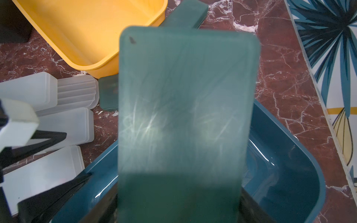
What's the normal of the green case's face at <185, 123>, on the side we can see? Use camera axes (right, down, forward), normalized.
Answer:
[0.00, 0.12, -0.99]
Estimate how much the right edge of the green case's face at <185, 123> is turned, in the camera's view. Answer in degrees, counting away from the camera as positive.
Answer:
3
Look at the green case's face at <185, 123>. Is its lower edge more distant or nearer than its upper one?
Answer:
More distant.
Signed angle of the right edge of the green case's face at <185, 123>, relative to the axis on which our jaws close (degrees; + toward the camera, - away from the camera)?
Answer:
1
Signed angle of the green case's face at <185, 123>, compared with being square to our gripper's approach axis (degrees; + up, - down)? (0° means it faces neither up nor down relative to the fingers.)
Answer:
20
